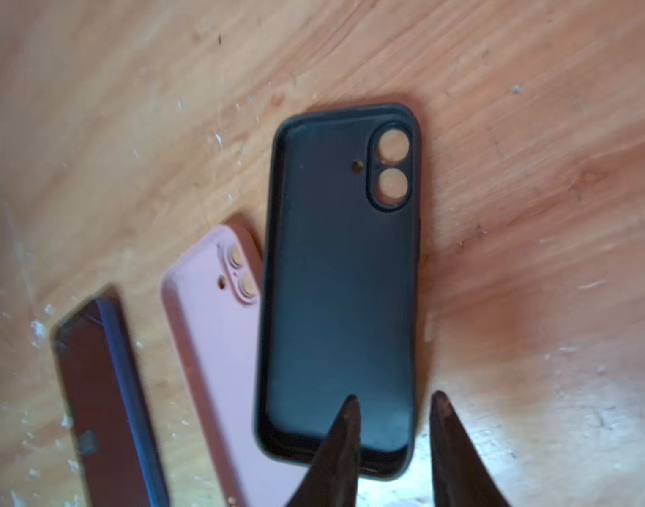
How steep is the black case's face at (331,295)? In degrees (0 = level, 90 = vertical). 6 deg.
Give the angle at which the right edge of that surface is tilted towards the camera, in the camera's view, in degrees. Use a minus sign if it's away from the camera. 27
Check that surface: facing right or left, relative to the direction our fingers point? Left.
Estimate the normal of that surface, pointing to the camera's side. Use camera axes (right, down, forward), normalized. [-0.47, -0.04, -0.88]
